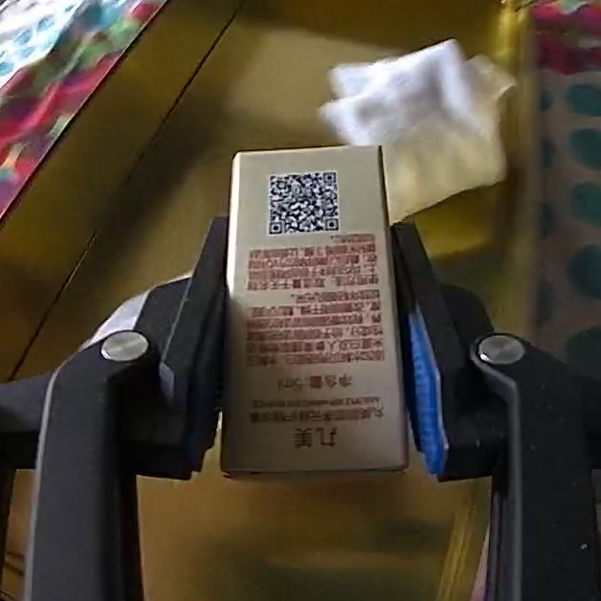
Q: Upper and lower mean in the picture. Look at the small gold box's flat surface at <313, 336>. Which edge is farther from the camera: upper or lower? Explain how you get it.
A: Normal (right, down, forward): x=-0.03, y=-0.31, z=-0.95
Result: upper
